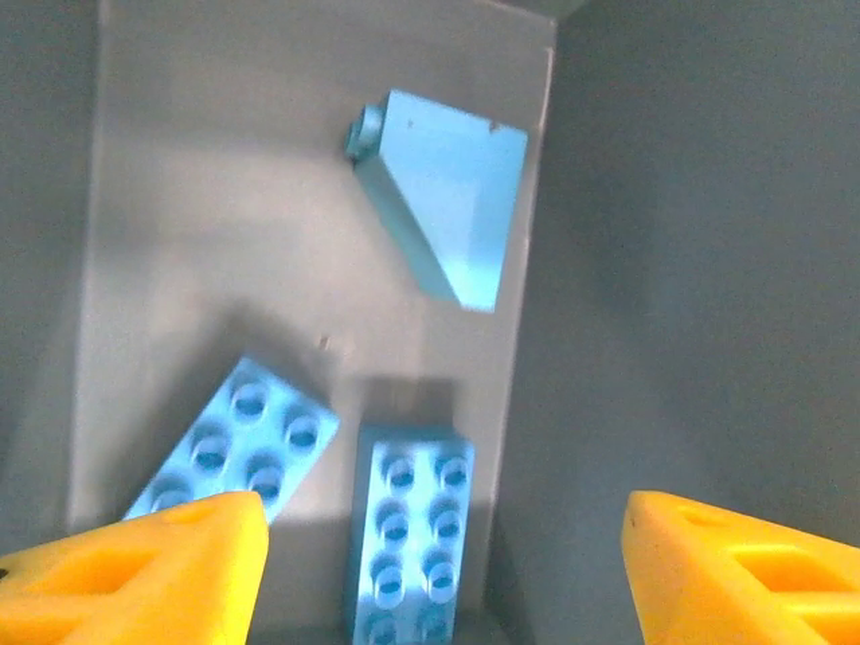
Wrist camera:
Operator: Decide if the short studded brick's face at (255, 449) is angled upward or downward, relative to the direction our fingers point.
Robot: Up.
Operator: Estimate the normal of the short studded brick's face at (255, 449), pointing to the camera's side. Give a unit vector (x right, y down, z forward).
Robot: (0.35, 0.04, -0.94)
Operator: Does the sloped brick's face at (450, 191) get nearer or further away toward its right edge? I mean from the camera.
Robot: Further away.
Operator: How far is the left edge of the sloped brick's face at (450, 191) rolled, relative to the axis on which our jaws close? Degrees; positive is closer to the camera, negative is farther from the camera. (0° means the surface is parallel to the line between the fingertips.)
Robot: 19
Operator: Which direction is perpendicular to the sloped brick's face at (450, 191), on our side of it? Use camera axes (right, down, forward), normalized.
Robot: (0.30, 0.11, -0.95)
